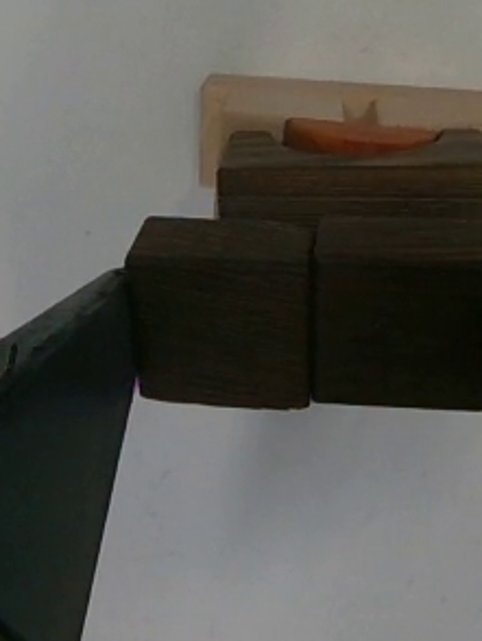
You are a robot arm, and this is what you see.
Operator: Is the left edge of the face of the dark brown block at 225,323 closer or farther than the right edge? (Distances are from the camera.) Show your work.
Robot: Normal (right, down, forward): [-0.15, 0.48, -0.86]
Result: Farther
